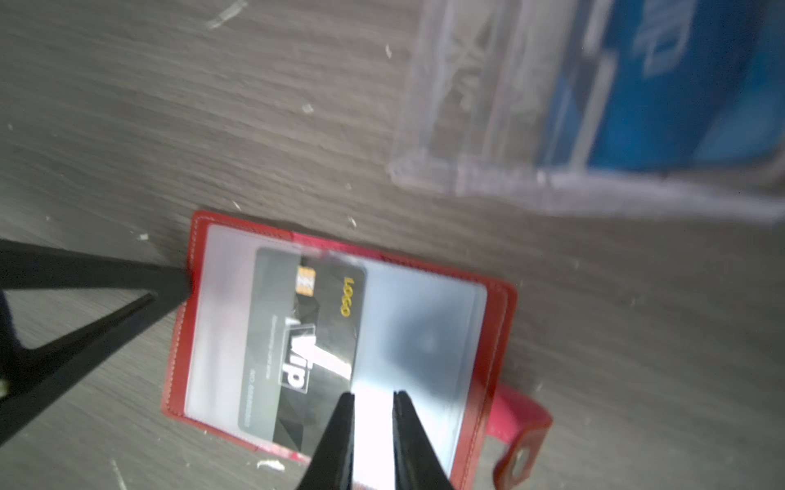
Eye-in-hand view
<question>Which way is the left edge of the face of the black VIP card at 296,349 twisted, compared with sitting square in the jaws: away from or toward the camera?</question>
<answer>Away.</answer>
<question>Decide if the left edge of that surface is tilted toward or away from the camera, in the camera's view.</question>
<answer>Away.</answer>
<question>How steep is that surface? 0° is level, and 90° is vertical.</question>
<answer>3°.</answer>
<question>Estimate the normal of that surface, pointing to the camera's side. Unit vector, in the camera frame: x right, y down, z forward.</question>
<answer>(-0.19, 0.03, -0.98)</answer>
